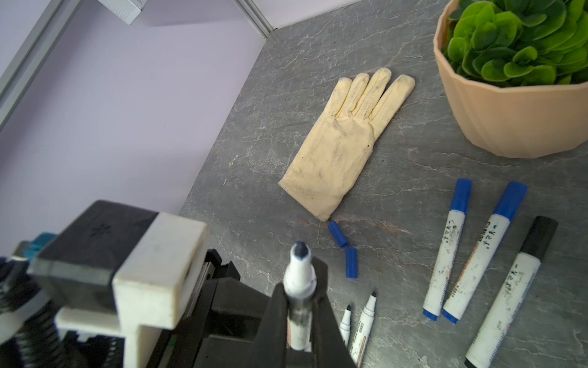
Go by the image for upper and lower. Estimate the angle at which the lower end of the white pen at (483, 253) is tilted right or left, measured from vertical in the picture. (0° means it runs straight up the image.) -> 27° left
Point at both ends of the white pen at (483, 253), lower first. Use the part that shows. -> (448, 319) and (519, 183)
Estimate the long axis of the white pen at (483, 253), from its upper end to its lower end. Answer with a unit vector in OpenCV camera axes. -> (-0.51, 0.86, 0.00)
